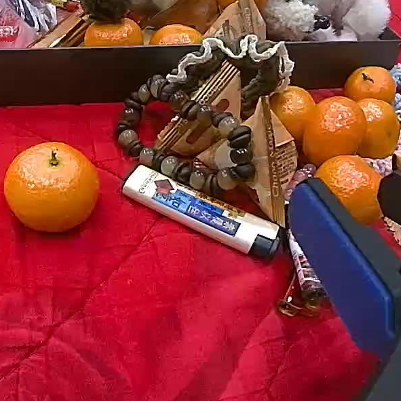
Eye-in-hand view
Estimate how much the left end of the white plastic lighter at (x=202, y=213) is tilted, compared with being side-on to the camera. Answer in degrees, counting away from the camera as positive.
7
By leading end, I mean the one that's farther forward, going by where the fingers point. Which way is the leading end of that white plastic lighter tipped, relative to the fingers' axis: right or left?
left
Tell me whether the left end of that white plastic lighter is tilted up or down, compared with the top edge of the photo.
up
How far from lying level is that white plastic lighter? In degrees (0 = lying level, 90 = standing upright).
1 degree
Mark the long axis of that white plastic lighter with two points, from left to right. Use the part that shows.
(x=126, y=177) and (x=278, y=246)
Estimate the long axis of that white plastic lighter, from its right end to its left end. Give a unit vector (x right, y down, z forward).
[-0.90, -0.42, 0.13]
